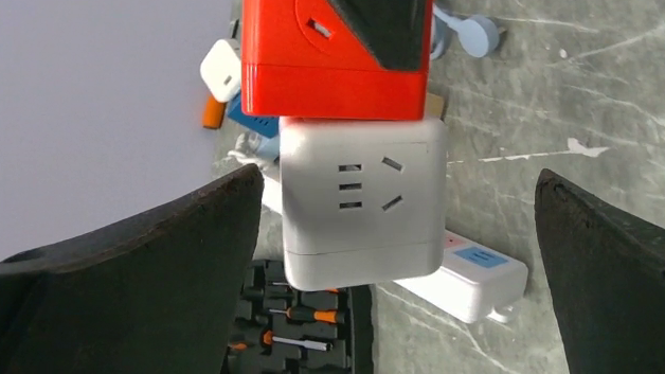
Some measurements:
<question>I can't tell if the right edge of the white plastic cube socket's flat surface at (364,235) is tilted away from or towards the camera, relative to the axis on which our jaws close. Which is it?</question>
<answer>away from the camera</answer>
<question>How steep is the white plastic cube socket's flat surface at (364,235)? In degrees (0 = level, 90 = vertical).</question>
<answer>58°</answer>
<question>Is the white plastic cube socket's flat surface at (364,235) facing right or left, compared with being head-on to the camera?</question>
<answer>right</answer>
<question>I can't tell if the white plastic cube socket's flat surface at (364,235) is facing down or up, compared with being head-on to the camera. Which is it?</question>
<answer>down</answer>
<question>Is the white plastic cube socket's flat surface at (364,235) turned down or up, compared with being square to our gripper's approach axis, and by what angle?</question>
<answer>up by 42°</answer>
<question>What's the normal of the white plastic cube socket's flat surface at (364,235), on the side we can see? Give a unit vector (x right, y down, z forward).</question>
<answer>[0.09, 0.28, -0.96]</answer>
